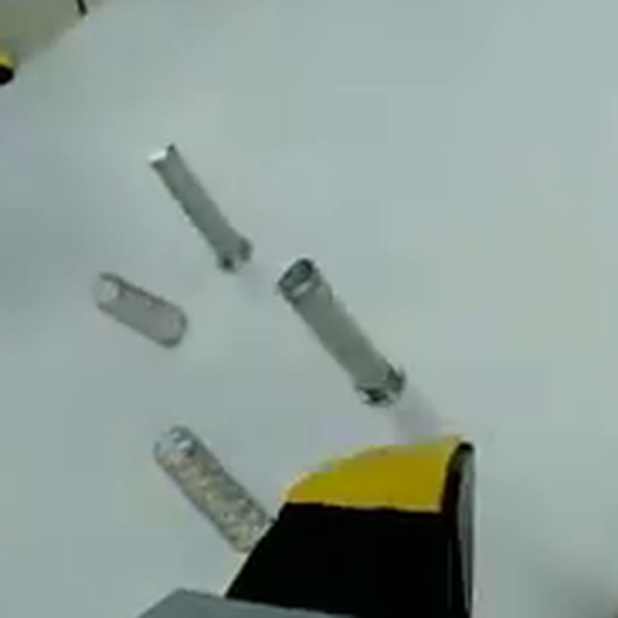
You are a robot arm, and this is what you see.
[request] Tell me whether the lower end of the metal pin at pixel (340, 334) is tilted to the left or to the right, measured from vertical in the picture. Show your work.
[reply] Ends: lower (395, 398); upper (287, 268)
Result: to the right
